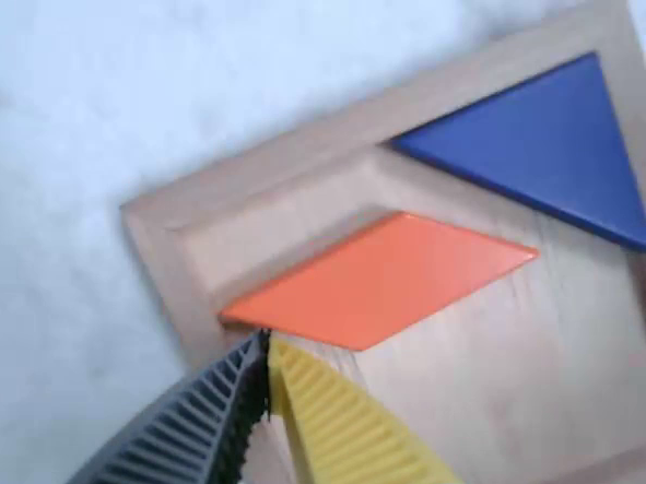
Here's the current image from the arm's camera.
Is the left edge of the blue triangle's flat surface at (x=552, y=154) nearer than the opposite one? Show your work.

Normal (right, down, forward): (0.09, 0.10, -0.99)
Result: Yes.

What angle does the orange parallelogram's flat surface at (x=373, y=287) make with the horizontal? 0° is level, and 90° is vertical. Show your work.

Normal (right, down, forward): (0.08, 0.09, -0.99)
Up: (0.08, 0.11, -0.99)
Result: 1 deg.

